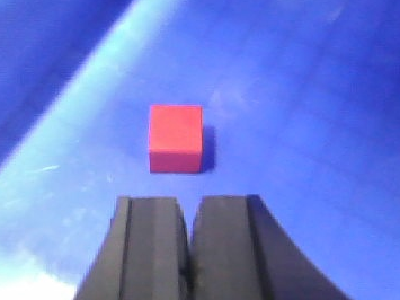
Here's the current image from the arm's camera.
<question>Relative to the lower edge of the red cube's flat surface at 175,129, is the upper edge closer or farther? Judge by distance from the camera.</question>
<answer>Farther</answer>
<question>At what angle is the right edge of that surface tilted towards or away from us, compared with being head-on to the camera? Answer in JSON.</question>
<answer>{"direction": "none", "degrees": 0}</answer>
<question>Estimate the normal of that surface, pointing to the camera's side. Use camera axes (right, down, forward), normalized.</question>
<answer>(0.04, -0.43, -0.90)</answer>
